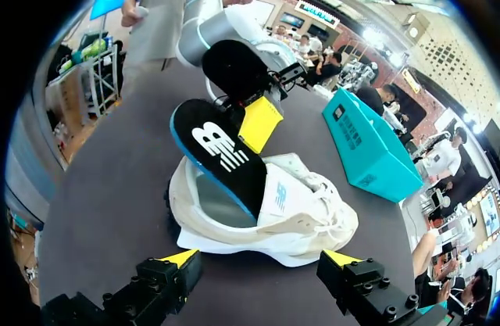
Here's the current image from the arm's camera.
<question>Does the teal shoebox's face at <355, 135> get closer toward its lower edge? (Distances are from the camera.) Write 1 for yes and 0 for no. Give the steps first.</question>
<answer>Normal (right, down, forward): (-0.95, -0.26, -0.17)
Result: 1</answer>
